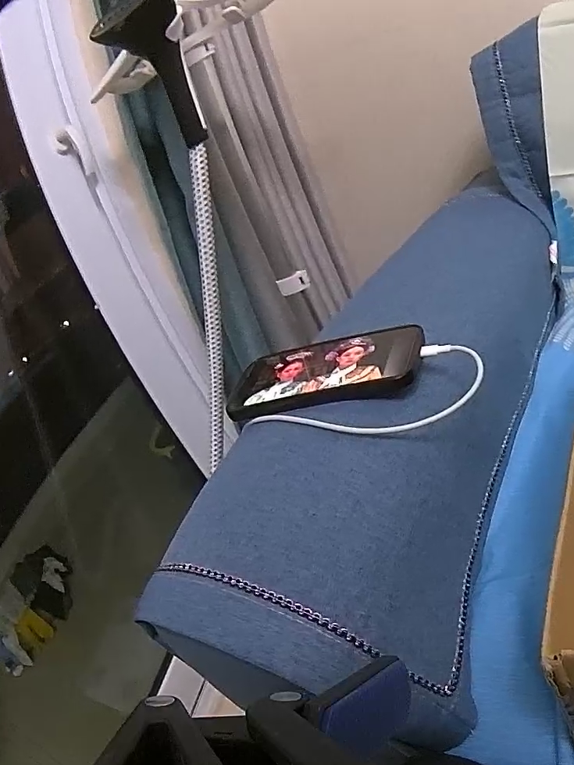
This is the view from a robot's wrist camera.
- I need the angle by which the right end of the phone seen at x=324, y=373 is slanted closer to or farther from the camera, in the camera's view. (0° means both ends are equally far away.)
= 23 degrees closer
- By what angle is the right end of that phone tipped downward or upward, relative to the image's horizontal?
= 12 degrees up
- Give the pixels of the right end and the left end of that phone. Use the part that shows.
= x=427, y=353 and x=224, y=397
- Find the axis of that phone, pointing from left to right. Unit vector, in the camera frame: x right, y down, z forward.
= x=0.88, y=-0.17, z=-0.44
